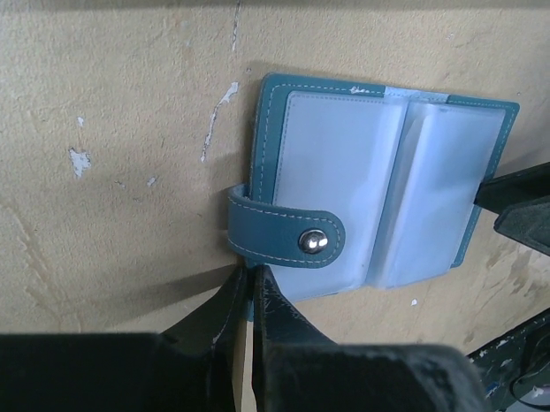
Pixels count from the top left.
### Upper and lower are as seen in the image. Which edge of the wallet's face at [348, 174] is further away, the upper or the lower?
Lower.

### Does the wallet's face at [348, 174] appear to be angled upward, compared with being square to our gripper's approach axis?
Yes.

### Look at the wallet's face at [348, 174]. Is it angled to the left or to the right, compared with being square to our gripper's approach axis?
Right.

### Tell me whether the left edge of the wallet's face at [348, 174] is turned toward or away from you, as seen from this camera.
Toward.

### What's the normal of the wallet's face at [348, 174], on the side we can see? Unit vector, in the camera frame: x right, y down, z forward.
[0.43, 0.37, -0.83]

